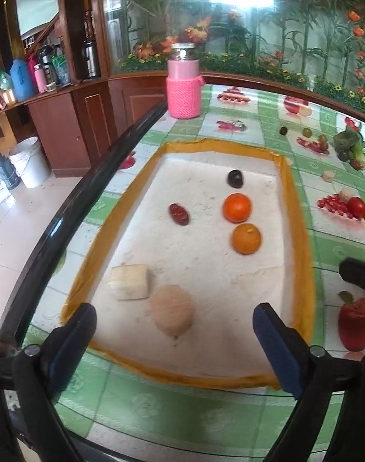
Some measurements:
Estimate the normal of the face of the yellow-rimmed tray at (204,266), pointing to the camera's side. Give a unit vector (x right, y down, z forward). (0.00, -0.64, -0.77)
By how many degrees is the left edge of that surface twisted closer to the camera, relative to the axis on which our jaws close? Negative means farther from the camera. -3
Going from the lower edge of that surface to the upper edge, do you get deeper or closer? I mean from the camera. deeper
